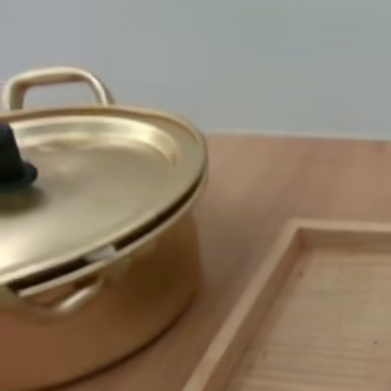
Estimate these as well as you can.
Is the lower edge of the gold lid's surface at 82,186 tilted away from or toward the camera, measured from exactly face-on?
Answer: toward
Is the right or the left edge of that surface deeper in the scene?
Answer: left
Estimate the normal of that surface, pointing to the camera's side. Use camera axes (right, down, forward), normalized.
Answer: x=-0.16, y=-0.85, z=-0.49
